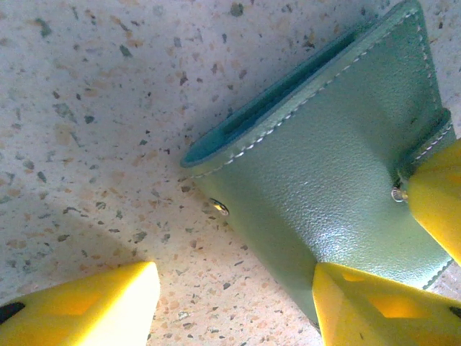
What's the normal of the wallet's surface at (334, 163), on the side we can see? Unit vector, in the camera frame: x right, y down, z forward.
(0.33, 0.29, -0.90)

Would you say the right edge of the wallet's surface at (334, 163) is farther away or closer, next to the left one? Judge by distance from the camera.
farther away

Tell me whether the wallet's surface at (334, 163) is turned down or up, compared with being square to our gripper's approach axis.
up

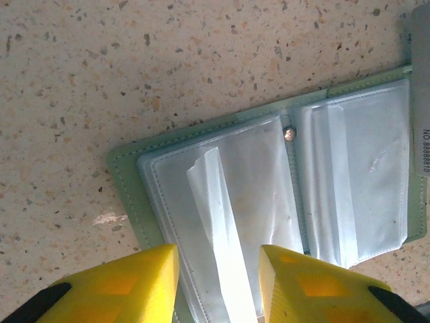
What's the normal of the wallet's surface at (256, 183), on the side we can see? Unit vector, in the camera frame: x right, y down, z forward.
(0.19, 0.20, -0.96)

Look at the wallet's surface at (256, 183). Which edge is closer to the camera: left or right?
the left edge

